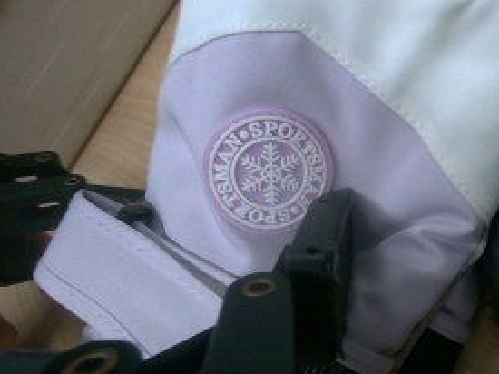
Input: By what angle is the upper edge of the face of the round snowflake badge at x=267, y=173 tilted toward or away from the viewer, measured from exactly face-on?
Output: toward the viewer by 6°
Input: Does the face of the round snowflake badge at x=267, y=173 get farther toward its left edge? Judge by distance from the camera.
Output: yep
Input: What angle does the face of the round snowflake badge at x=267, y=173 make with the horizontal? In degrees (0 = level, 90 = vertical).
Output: 37°
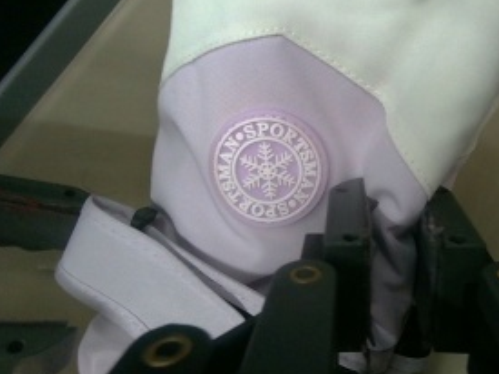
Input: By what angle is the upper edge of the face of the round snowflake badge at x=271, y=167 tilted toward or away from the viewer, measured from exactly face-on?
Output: away from the viewer by 4°
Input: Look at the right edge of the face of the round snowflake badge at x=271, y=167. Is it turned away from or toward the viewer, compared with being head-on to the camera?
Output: toward the viewer
